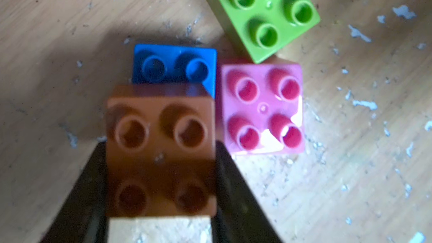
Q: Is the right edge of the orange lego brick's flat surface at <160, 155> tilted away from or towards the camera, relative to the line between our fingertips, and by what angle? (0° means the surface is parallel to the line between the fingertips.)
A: 2° away
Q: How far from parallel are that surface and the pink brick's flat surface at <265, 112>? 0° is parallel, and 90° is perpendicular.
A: 2°
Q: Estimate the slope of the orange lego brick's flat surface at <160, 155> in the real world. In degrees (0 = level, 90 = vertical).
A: 2°
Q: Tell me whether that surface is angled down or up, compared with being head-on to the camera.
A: Down
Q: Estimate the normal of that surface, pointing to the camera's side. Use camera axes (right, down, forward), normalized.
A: (0.23, 0.32, -0.92)
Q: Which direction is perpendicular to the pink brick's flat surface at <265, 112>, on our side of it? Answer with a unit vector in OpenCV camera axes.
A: (0.25, 0.30, -0.92)
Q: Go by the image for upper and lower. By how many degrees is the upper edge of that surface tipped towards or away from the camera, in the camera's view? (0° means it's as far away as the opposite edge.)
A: 17° towards
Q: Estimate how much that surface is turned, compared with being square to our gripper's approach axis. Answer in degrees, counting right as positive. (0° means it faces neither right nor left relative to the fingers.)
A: 3
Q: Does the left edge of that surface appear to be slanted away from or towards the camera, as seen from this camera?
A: Towards
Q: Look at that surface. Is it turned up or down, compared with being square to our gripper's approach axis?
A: Up
